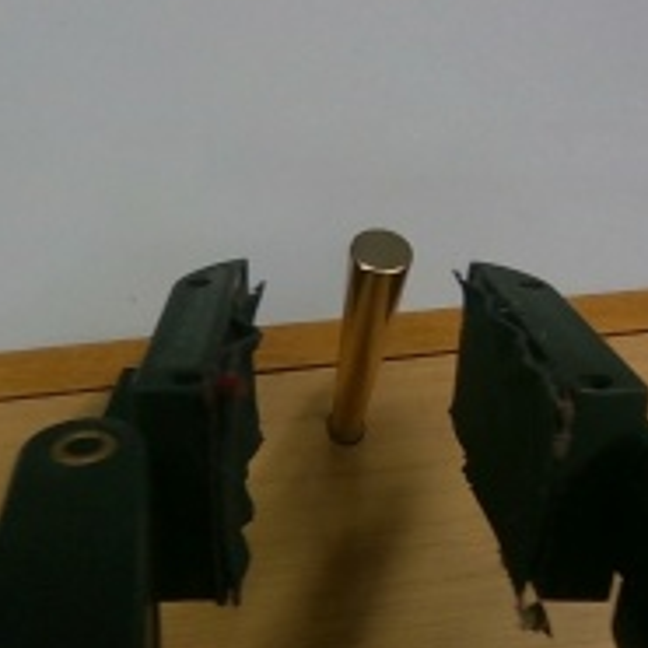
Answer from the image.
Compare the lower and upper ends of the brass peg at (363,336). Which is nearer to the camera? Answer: upper
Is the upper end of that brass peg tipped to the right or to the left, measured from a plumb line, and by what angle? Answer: left by 2 degrees
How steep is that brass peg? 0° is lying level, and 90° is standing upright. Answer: 81 degrees
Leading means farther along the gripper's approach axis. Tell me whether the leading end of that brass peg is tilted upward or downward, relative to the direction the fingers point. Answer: down
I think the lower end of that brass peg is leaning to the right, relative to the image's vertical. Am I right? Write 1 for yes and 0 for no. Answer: 0
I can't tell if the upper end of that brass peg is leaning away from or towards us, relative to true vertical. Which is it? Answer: away
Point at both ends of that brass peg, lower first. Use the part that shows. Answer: (342,443) and (384,229)
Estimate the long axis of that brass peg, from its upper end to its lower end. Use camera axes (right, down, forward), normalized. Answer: [-0.09, 0.65, 0.75]
